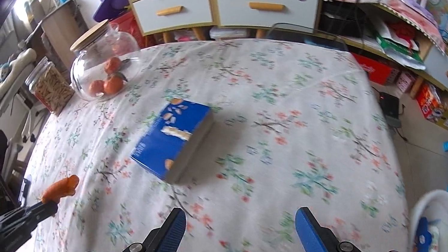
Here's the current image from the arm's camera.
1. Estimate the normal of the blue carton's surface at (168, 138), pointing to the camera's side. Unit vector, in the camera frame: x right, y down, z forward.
(-0.18, -0.60, -0.78)
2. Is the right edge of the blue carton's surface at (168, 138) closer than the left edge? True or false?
True
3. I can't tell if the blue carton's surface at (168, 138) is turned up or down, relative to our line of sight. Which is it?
Up
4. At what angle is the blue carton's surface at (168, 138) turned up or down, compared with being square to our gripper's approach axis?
Up by 41 degrees
